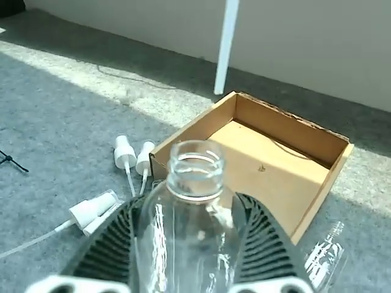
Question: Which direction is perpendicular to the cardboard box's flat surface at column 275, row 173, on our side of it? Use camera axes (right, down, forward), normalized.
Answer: (0.01, -0.71, -0.71)

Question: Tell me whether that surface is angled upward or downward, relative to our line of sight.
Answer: Up

